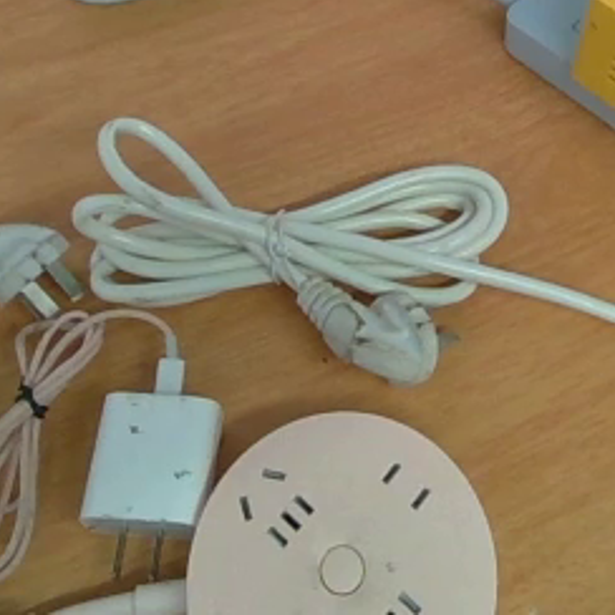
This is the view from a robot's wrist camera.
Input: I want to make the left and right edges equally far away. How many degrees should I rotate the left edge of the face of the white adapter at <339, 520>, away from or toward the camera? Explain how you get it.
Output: Normal (right, down, forward): x=-0.06, y=-0.39, z=-0.92
Result: turn it 2 degrees toward the camera
